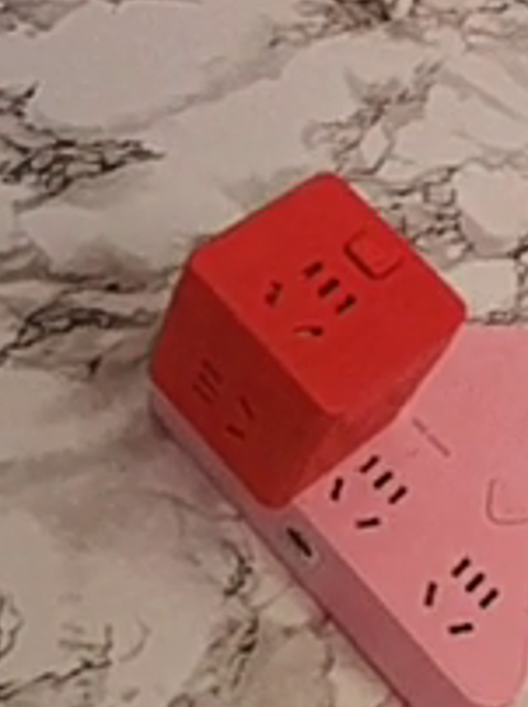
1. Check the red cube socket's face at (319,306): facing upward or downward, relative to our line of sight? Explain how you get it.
Normal (right, down, forward): x=0.25, y=-0.51, z=-0.83
Result: Upward.
